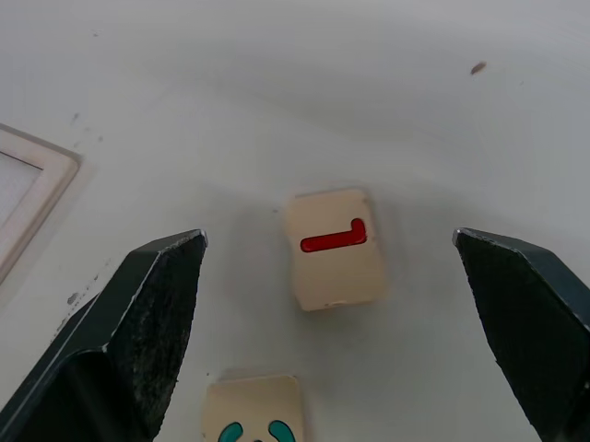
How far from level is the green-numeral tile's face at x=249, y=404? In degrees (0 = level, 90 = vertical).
1°

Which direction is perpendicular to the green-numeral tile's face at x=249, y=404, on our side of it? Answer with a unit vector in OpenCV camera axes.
x=-0.07, y=-0.35, z=-0.94

